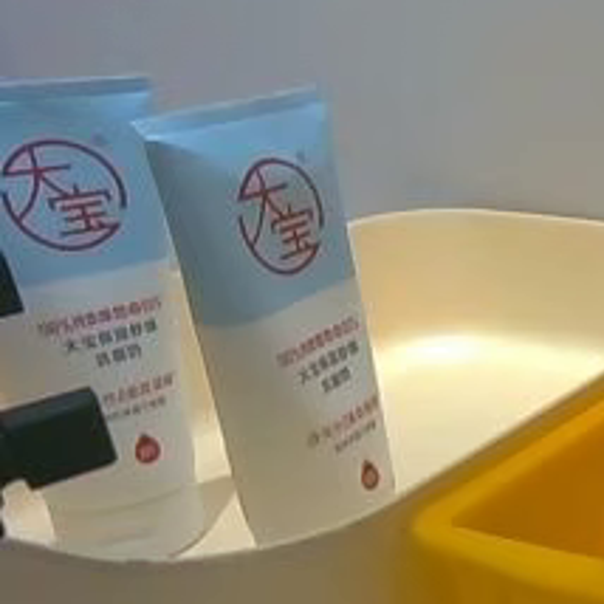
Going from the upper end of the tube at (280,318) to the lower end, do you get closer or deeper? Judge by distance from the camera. deeper
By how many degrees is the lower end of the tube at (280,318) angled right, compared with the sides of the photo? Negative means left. 16
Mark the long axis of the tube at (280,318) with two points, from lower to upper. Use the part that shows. (337,524) and (219,98)
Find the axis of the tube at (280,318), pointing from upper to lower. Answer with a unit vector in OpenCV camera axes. [0.21, 0.96, 0.20]
